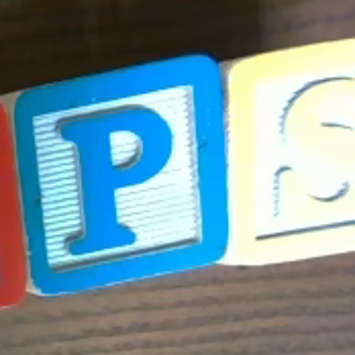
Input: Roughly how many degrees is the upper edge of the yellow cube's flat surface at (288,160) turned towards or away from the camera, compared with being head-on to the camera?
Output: Towards the camera by 2°.
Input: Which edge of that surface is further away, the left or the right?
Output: The right edge.
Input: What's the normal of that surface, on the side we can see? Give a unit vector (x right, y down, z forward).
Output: [0.60, 0.03, -0.80]
